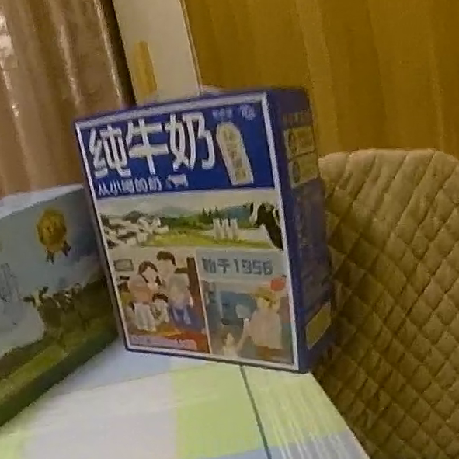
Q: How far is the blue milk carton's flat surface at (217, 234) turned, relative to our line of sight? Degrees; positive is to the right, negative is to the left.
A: -29
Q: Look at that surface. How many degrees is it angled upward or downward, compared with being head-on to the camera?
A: 17° down
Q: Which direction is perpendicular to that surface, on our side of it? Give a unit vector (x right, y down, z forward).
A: x=-0.45, y=0.25, z=-0.86
